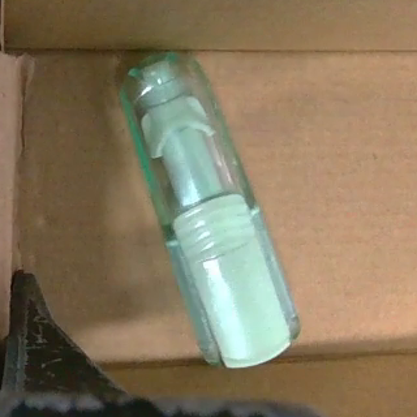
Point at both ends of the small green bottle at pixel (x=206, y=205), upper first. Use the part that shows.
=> (x=151, y=56) and (x=262, y=362)
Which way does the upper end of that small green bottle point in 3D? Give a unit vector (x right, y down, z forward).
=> x=-0.32, y=-0.92, z=-0.22
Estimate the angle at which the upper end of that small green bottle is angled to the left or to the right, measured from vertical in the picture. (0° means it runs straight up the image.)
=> left by 20 degrees
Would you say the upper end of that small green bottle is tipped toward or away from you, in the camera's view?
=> toward
